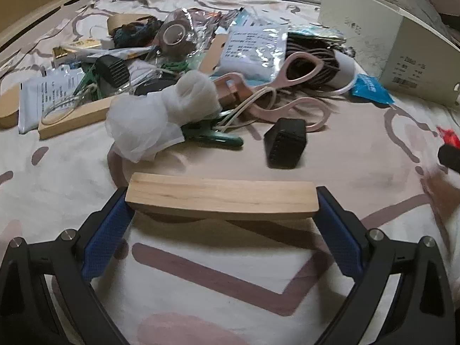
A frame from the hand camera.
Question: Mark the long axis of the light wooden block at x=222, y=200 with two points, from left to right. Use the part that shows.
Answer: x=126, y=189 and x=318, y=200

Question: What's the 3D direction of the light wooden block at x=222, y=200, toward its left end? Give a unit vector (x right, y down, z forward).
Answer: x=-1.00, y=-0.05, z=-0.03

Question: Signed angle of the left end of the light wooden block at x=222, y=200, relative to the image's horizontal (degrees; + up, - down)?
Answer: 3

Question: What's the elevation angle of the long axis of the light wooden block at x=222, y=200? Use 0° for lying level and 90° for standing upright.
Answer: 2 degrees

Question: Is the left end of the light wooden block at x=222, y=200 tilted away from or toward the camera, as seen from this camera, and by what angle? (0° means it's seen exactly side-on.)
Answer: 0 degrees

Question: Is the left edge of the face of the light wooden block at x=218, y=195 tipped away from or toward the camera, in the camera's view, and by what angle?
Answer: 1 degree toward the camera

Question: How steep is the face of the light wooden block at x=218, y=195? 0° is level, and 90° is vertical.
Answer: 2 degrees

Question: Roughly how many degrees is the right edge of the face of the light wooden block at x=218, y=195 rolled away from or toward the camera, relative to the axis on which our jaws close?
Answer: 0 degrees

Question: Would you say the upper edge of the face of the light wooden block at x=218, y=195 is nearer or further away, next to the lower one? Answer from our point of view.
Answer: further away

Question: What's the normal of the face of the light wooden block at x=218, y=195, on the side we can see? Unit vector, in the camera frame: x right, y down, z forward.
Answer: x=0.06, y=-0.53, z=-0.85

